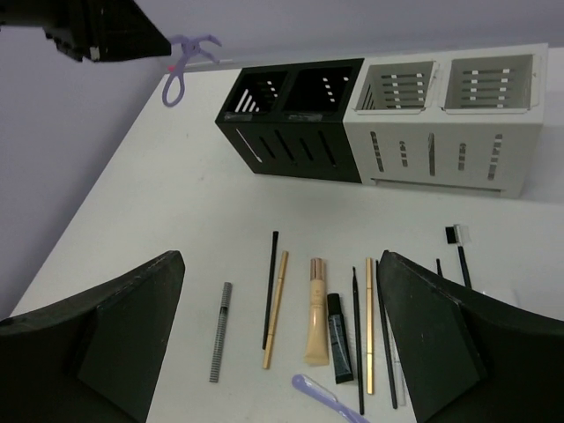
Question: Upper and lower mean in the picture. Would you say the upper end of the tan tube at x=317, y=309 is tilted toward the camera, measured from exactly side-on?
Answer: No.

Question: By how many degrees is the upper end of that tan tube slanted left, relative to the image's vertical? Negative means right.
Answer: -1

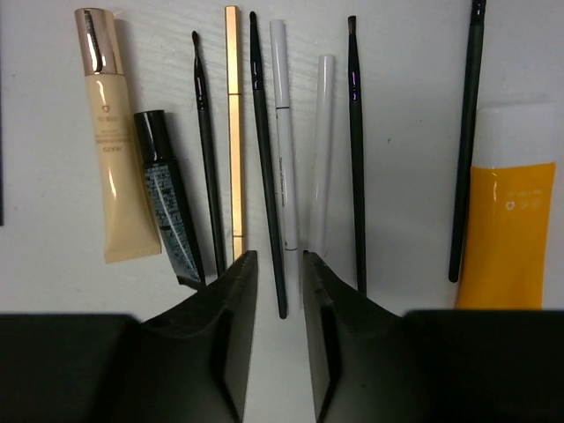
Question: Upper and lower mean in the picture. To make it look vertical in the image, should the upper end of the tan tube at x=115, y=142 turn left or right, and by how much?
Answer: Turn it 10° right.

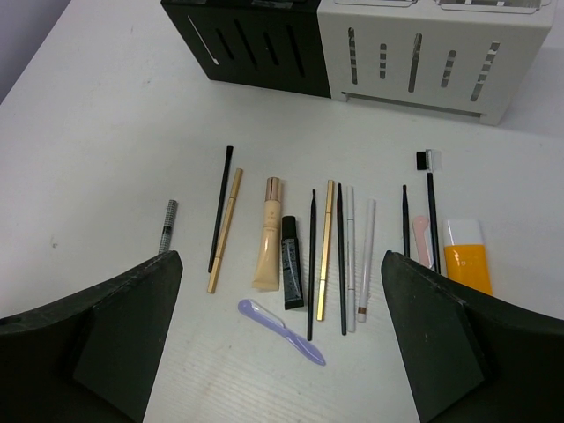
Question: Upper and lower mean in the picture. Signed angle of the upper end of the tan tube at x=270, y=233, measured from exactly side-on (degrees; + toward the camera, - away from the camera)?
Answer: -14

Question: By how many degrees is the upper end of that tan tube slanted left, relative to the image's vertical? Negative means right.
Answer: -4

